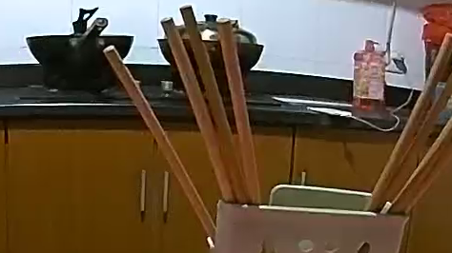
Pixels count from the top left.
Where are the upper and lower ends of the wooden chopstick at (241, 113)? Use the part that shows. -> (223, 21) and (255, 205)
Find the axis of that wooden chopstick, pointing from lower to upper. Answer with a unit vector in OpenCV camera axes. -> (-0.15, -0.86, -0.49)
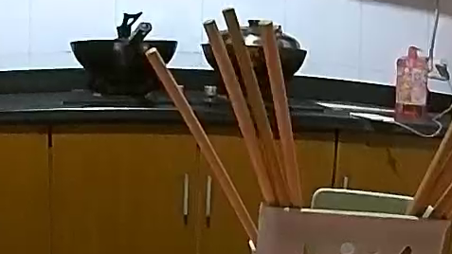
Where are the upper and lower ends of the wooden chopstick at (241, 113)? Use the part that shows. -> (208, 21) and (271, 206)
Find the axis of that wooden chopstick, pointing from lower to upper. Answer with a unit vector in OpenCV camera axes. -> (-0.30, -0.89, -0.33)
